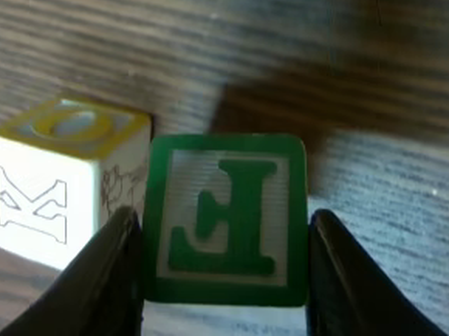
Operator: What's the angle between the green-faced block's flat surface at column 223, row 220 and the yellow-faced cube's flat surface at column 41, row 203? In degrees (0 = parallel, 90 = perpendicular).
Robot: 39°
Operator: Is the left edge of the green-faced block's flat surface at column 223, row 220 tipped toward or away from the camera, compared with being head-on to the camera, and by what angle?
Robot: 5° away from the camera
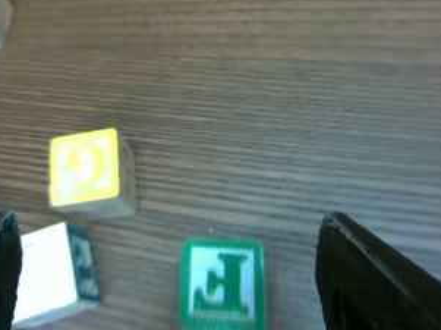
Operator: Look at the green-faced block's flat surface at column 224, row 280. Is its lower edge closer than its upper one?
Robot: Yes
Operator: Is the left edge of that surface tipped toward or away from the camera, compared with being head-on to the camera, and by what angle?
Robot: 3° away from the camera
